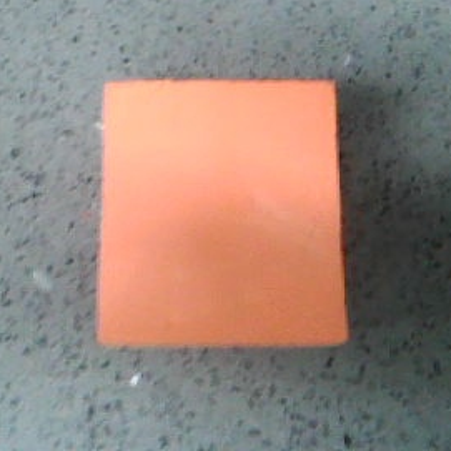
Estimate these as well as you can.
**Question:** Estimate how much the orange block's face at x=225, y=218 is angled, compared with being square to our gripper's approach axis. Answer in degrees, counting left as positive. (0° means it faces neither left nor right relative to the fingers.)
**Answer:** -4

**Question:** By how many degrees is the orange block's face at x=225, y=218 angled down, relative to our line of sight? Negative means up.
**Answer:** -7

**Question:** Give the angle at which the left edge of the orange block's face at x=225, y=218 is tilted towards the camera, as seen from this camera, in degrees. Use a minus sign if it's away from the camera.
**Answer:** 3

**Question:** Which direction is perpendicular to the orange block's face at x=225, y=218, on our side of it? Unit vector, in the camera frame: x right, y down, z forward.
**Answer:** (0.06, -0.12, -0.99)

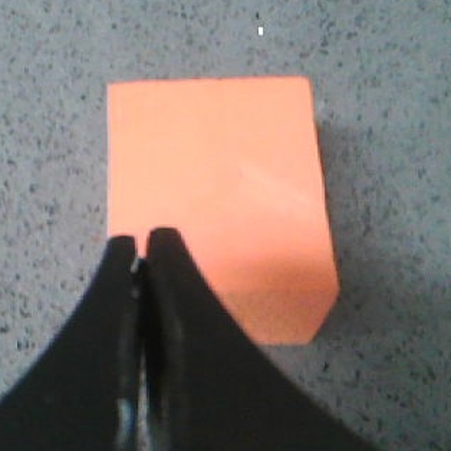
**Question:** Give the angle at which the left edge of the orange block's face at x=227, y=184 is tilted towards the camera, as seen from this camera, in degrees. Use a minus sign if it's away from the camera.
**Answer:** 4

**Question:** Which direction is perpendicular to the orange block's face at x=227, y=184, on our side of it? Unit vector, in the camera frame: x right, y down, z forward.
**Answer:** (0.06, -0.35, -0.94)

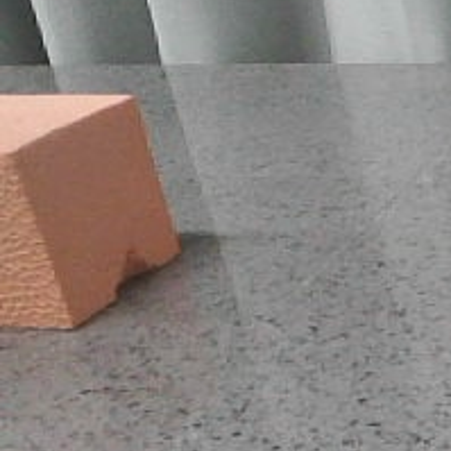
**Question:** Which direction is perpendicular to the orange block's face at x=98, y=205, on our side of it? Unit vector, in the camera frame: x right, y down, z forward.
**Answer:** (0.85, 0.01, -0.53)

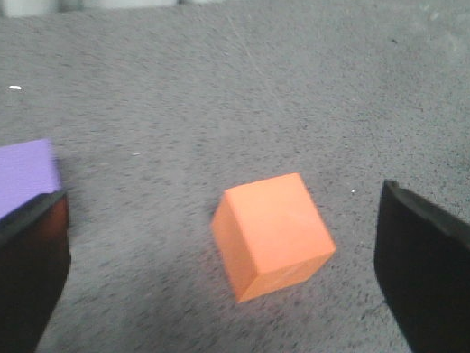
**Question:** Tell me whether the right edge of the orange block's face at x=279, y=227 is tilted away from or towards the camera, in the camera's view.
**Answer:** Away

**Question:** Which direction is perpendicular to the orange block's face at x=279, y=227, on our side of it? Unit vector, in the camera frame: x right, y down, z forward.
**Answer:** (0.22, -0.52, -0.82)

